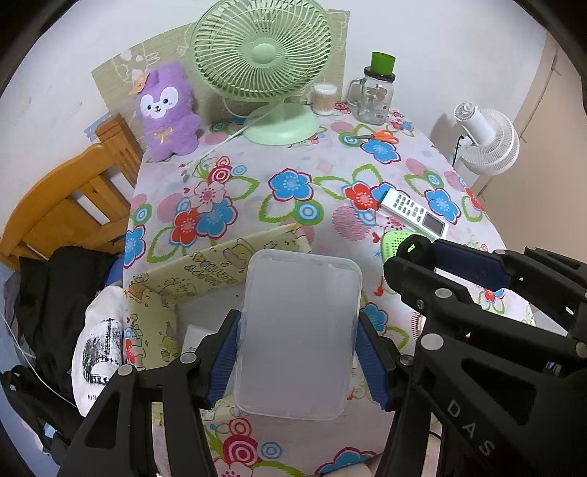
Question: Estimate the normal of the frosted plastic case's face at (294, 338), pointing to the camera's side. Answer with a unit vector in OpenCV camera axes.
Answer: x=0.01, y=-0.31, z=-0.95

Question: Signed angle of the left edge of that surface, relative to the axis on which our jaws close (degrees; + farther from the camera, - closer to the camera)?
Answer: 0

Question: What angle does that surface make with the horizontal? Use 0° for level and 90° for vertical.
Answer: 12 degrees

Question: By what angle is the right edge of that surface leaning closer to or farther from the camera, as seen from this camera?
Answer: farther from the camera by 1 degree

